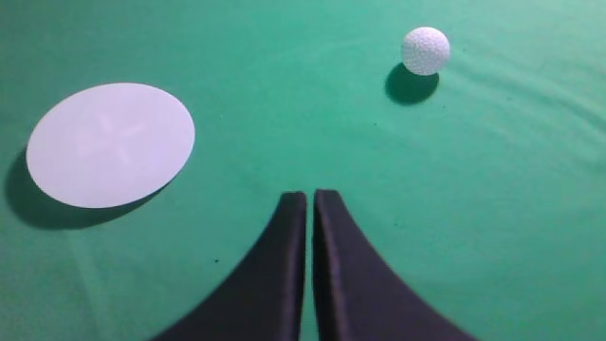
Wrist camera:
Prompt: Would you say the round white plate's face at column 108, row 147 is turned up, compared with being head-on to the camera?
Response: Yes.

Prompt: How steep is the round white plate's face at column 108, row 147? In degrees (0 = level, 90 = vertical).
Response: 6°.

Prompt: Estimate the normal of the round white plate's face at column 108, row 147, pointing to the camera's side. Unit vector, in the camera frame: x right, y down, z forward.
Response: x=0.06, y=-0.56, z=-0.83

